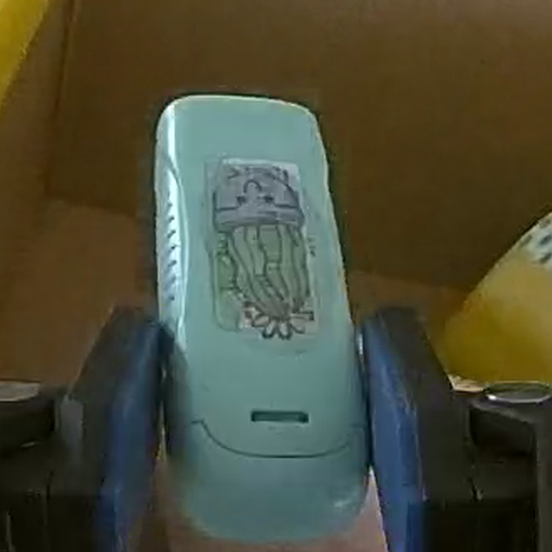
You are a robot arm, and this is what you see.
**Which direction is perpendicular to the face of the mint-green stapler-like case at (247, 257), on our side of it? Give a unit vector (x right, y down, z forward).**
(0.06, -0.69, -0.72)

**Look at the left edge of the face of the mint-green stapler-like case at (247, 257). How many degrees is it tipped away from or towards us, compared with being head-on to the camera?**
Towards by 4°.

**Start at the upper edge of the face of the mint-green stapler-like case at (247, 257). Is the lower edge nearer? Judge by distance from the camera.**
Yes.

